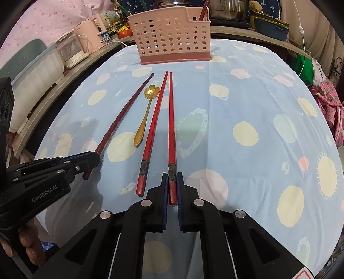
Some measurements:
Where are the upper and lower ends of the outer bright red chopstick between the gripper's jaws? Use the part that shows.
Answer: x=170, y=72 and x=173, y=205
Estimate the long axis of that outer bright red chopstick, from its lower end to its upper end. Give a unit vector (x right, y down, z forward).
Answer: (-0.01, -0.79, 0.61)
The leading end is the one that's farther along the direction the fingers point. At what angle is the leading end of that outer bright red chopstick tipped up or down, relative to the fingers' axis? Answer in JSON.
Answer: {"direction": "up", "degrees": 40}
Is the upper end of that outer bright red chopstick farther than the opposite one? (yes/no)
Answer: Yes
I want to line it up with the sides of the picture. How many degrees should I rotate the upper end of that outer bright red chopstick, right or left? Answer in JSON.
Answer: {"turn": "right", "degrees": 1}
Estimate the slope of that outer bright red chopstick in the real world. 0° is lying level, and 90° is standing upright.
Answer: 3 deg
